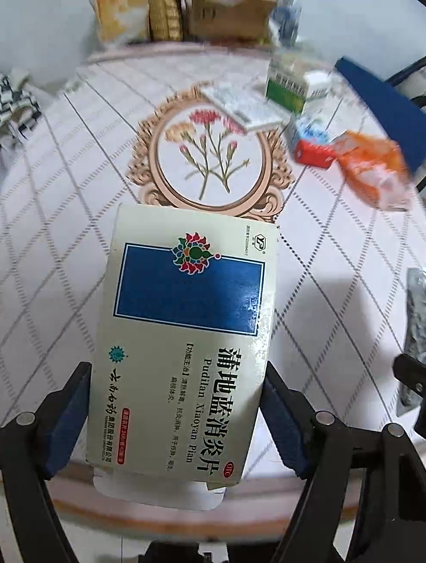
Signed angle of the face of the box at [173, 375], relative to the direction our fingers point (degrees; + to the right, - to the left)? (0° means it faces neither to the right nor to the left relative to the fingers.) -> -1
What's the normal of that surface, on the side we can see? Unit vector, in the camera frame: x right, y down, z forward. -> [0.16, -0.15, -0.98]
